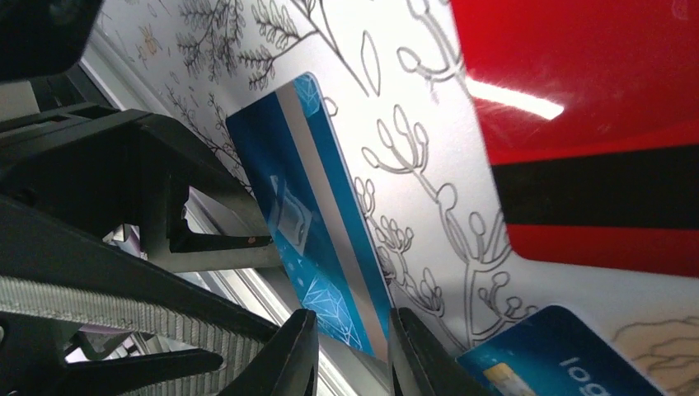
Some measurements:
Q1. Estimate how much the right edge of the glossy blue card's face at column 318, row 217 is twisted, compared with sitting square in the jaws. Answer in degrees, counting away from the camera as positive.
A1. -42

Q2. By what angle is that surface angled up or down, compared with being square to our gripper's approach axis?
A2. down by 6°

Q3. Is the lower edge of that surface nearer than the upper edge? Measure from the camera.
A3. no

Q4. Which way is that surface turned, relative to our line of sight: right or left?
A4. left

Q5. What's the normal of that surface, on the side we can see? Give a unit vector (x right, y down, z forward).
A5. [-0.69, 0.38, -0.61]

